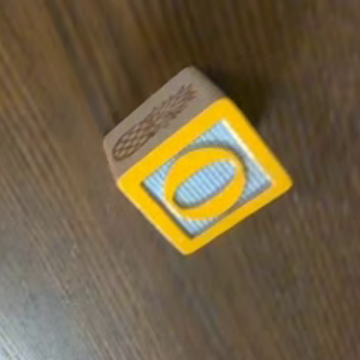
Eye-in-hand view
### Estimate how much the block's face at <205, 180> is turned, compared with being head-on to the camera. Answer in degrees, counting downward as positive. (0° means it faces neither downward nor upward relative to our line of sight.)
25

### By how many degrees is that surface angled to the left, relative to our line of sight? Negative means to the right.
-16

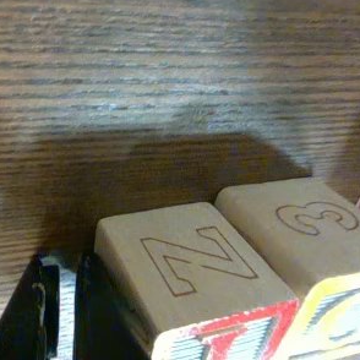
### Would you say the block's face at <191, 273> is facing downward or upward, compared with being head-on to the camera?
upward

